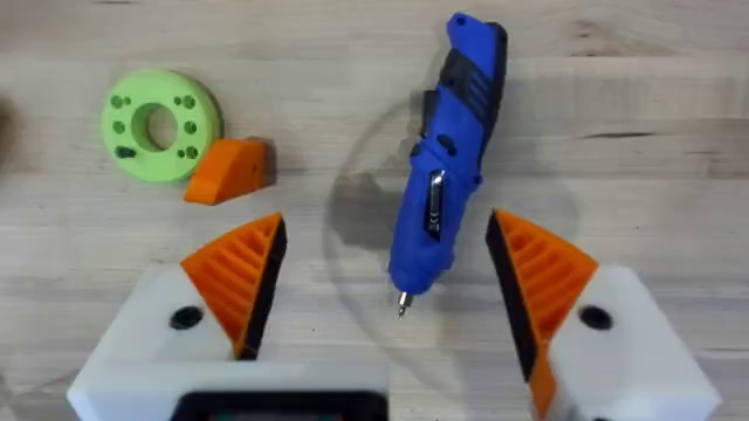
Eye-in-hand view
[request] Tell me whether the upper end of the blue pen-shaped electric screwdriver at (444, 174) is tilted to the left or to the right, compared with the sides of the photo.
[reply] to the right
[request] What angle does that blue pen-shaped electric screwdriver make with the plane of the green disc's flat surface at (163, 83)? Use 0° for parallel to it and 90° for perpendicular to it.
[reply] 3°
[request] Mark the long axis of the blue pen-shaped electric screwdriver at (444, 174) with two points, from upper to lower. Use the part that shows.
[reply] (491, 20) and (401, 316)
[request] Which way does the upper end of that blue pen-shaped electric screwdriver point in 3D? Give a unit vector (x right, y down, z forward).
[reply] (0.27, -0.95, -0.13)
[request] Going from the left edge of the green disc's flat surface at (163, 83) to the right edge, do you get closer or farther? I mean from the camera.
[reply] closer
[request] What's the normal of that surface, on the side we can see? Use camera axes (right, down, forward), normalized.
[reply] (-0.08, 0.17, -0.98)
